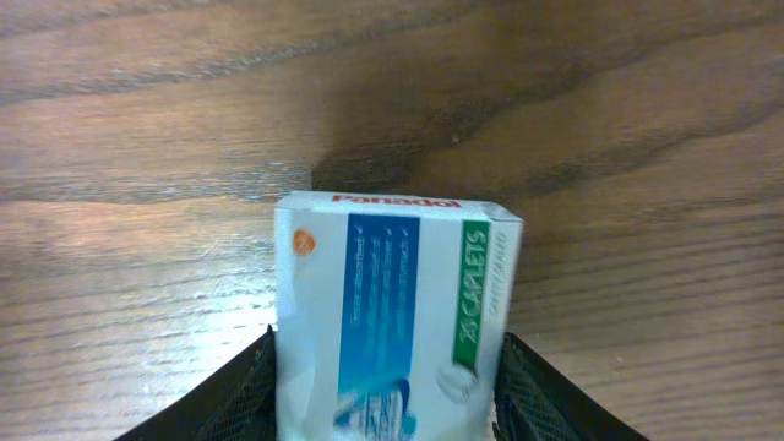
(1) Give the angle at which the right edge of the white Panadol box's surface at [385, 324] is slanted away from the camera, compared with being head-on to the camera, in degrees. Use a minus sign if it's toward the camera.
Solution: 2
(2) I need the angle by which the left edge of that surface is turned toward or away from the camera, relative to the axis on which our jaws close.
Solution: toward the camera by 3°
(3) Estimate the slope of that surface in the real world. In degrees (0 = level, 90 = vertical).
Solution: 3°
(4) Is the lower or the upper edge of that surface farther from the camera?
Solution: the lower edge
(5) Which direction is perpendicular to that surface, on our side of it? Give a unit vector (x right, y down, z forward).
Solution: [0.05, 0.12, -0.99]
